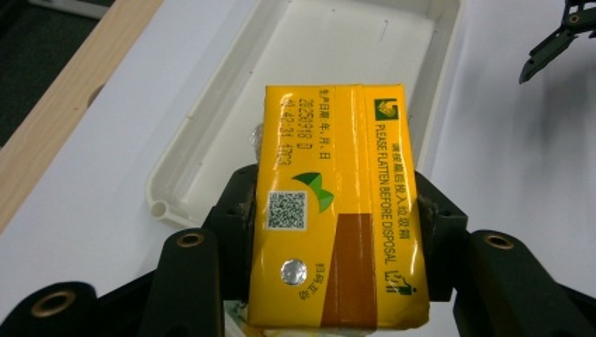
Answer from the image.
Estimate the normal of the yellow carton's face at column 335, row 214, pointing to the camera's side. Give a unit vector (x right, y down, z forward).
(-0.02, -0.37, -0.93)
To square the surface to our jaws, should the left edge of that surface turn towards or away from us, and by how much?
turn it towards us by 1 degree
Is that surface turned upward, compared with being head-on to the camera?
yes
